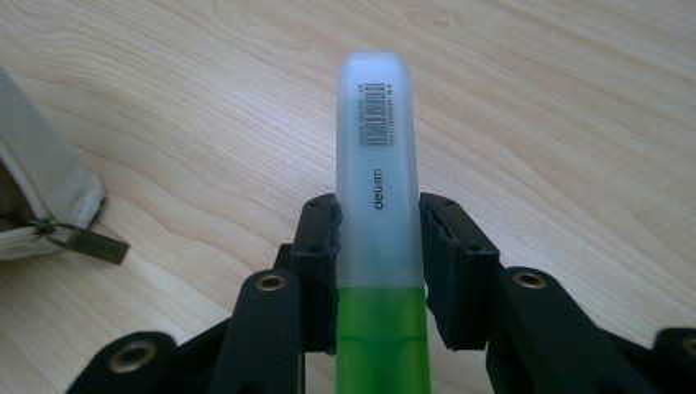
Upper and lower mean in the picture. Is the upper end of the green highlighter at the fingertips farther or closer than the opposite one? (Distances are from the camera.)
Farther.
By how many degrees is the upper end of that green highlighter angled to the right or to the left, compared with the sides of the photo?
1° to the left.
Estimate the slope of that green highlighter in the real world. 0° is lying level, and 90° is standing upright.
4°.
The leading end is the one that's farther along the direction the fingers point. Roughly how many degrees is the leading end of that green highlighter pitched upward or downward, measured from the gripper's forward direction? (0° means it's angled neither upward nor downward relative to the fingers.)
52° upward.
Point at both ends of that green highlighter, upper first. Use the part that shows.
(x=375, y=51) and (x=382, y=393)
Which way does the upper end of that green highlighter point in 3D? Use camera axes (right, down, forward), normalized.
x=0.01, y=-0.94, z=0.35
